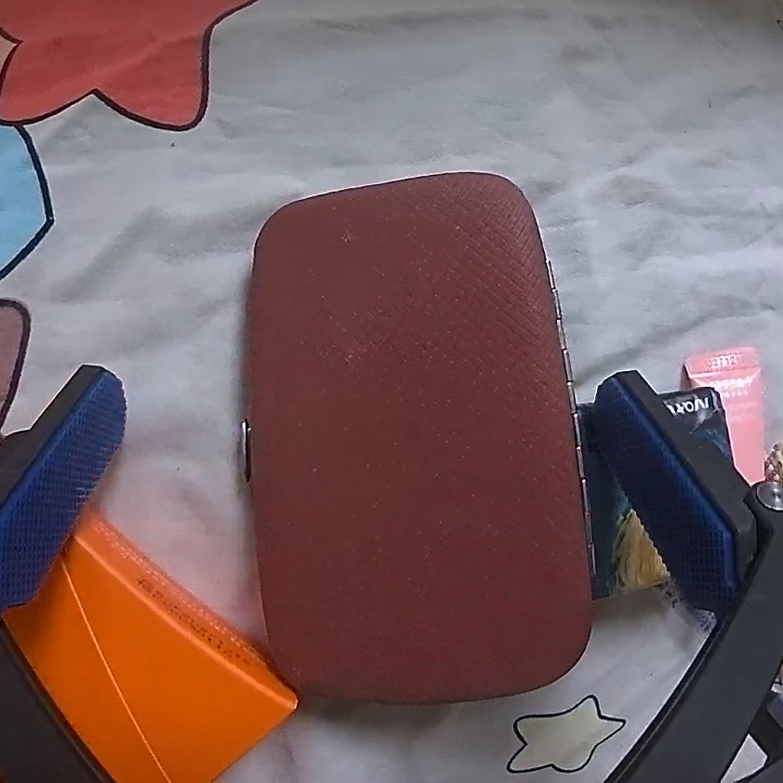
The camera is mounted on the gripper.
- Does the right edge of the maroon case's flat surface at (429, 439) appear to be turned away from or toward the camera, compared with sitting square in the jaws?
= toward
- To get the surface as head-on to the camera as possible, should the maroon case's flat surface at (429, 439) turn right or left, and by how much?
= turn it right by 6°
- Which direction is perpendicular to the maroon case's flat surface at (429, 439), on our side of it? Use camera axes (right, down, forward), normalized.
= x=-0.17, y=-0.08, z=-0.98
